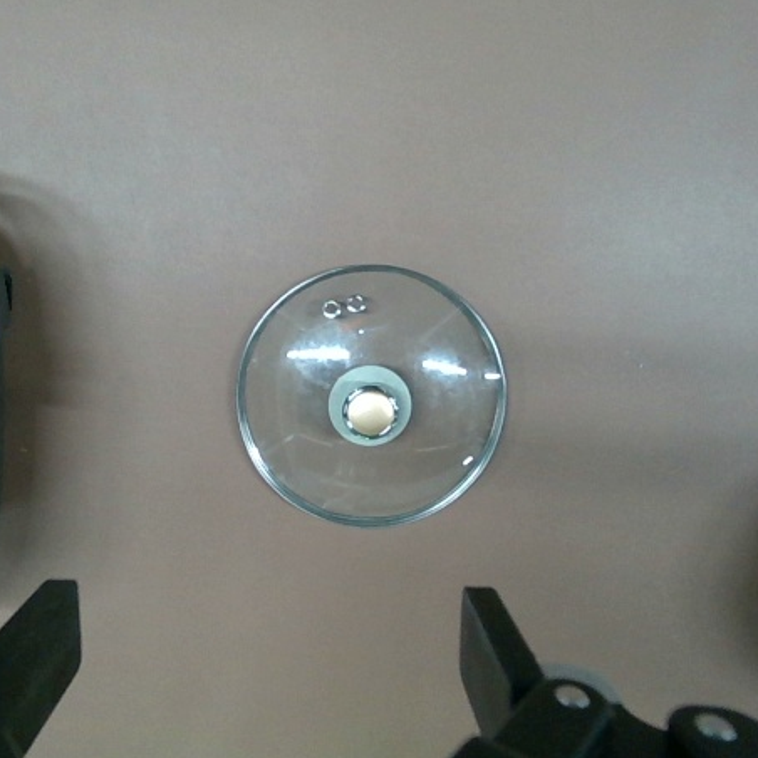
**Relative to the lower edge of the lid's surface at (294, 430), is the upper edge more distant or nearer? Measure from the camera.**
nearer

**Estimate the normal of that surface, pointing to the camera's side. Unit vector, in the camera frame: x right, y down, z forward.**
[0.06, 0.18, -0.98]

